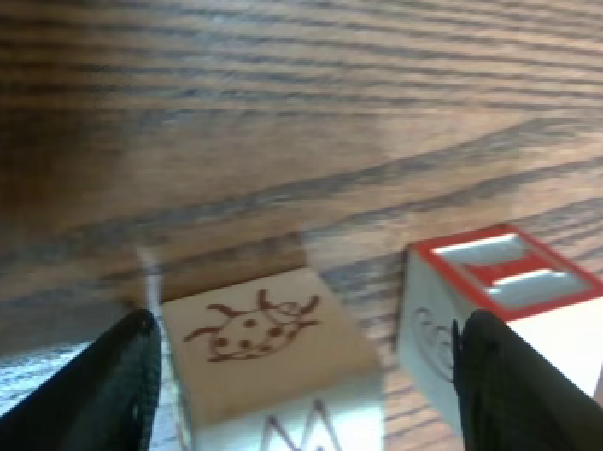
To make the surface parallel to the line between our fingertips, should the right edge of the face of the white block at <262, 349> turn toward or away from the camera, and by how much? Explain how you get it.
Normal (right, down, forward): (-0.06, -0.87, -0.48)
Line between the fingertips: (1.00, 0.01, 0.00)
Result: Turn it 4° away from the camera
